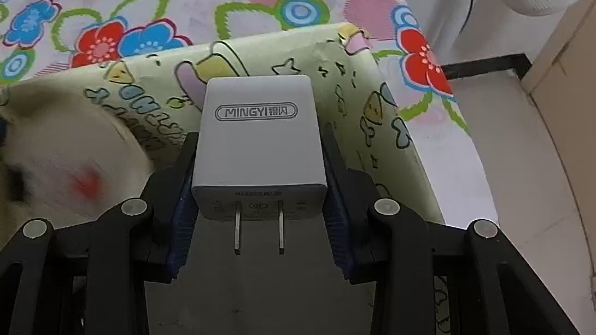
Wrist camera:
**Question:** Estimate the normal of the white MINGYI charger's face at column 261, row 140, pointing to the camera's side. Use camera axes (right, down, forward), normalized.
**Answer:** x=0.03, y=-0.45, z=-0.89

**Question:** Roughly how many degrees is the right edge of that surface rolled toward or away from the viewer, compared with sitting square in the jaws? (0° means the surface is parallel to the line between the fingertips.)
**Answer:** Toward the viewer by 4°

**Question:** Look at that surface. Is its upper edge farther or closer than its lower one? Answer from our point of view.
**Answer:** Farther

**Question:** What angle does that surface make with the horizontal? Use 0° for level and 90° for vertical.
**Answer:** 5°

